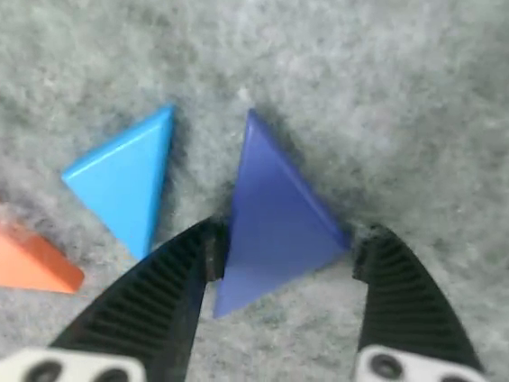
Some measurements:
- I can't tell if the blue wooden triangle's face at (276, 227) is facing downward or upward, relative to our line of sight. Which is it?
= Downward
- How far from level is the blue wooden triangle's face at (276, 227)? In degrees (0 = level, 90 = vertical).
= 2 degrees
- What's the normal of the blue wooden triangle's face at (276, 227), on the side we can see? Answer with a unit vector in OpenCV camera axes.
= (-0.02, 0.51, -0.86)
